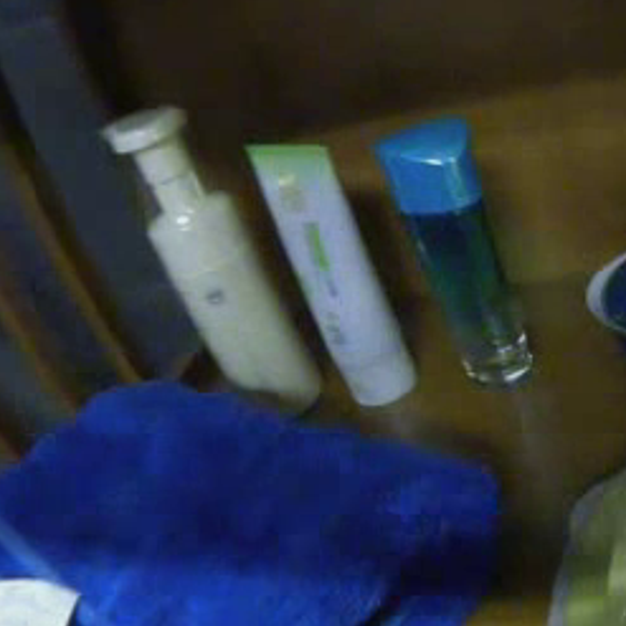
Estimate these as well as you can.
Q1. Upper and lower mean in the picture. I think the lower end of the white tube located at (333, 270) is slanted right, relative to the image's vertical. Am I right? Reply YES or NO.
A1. YES

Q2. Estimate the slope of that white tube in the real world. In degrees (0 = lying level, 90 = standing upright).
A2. 82°

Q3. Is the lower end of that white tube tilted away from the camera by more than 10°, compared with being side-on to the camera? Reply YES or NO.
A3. YES

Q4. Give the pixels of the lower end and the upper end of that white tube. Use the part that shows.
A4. (391, 402) and (282, 136)

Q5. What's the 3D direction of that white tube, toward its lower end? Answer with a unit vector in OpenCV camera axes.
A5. [0.35, 0.87, 0.35]

